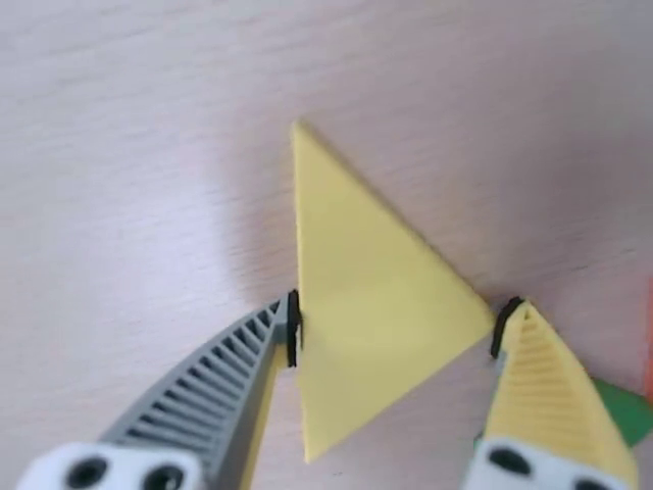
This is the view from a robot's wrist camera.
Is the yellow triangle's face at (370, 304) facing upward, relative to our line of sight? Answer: Nope.
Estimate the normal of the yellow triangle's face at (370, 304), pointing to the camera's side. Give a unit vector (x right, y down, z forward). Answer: [-0.04, 0.42, -0.91]
